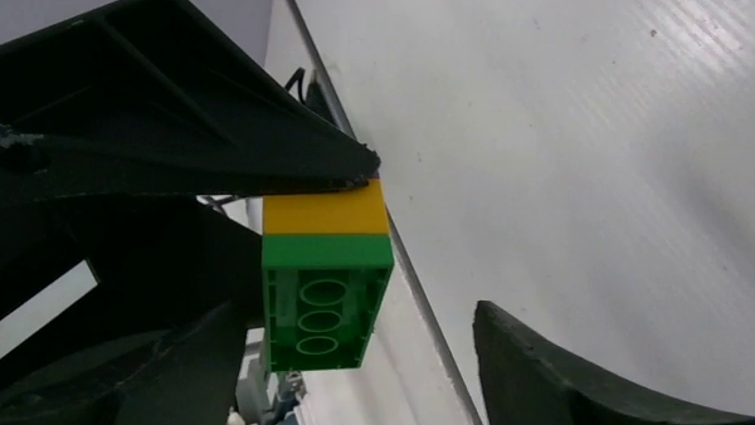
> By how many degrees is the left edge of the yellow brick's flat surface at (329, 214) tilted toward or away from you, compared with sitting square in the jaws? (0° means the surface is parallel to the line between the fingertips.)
toward by 5°
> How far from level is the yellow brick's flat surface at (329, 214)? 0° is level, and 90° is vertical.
81°
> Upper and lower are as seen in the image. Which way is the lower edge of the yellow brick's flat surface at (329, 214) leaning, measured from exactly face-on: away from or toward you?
toward
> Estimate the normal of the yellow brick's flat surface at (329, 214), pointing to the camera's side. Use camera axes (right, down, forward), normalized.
(0.09, -0.66, -0.75)
